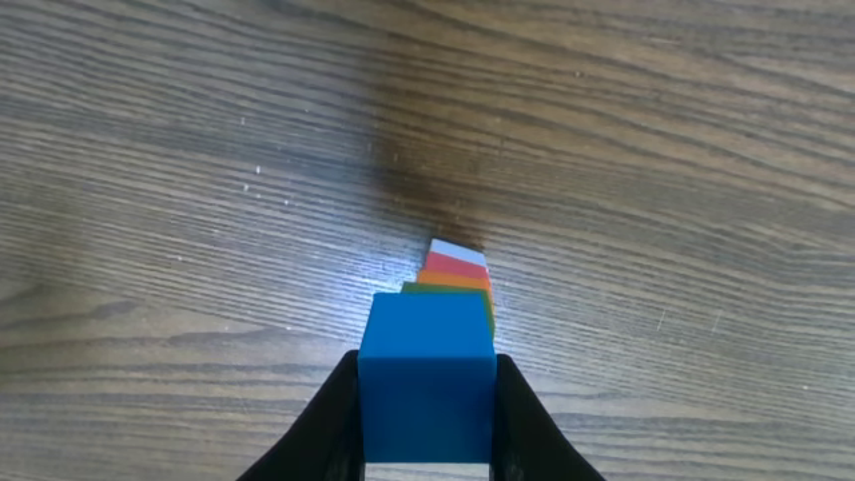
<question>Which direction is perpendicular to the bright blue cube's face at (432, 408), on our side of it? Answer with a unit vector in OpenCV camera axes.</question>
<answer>(-0.01, 0.20, -0.98)</answer>
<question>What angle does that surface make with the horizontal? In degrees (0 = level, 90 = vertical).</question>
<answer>2°.</answer>
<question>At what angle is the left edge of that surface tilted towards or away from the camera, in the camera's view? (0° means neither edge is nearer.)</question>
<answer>0°.</answer>
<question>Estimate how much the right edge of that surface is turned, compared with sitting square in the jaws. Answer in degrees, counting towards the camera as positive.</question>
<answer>-4</answer>
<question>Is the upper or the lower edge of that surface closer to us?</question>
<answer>Upper.</answer>
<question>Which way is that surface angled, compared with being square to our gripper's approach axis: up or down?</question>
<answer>Up.</answer>
